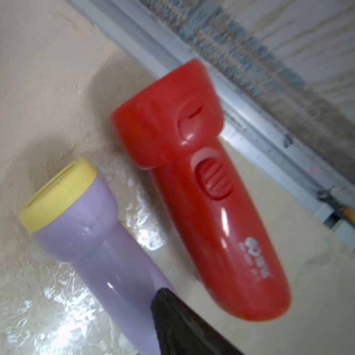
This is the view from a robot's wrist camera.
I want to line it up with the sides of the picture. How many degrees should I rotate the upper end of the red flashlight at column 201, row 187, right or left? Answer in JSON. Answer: {"turn": "right", "degrees": 25}
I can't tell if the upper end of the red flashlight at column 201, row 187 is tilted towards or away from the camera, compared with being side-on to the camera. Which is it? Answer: towards
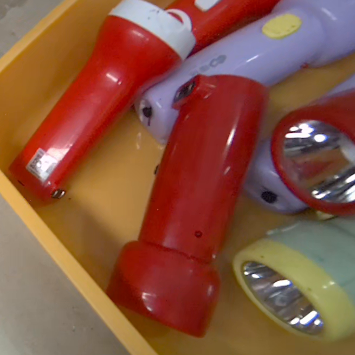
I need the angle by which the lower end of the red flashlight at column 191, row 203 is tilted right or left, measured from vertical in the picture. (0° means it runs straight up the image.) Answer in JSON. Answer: {"direction": "left", "degrees": 17}
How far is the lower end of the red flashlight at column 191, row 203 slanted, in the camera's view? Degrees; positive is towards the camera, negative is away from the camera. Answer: 14
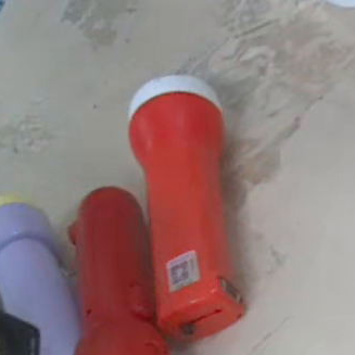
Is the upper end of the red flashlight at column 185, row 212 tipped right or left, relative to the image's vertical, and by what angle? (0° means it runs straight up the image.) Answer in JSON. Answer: {"direction": "left", "degrees": 6}
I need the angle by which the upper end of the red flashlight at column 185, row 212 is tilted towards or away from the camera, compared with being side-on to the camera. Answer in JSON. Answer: {"direction": "away", "degrees": 36}
